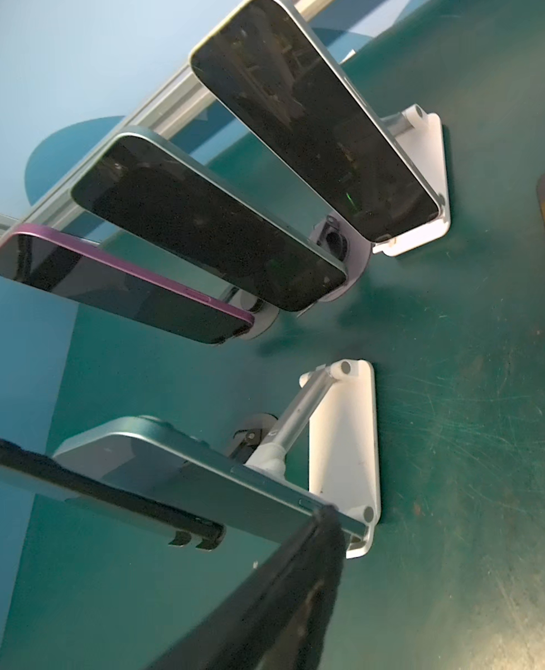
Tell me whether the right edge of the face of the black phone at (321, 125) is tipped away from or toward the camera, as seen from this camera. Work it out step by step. Normal (right, down, forward): [-0.28, 0.84, -0.46]
Result: toward
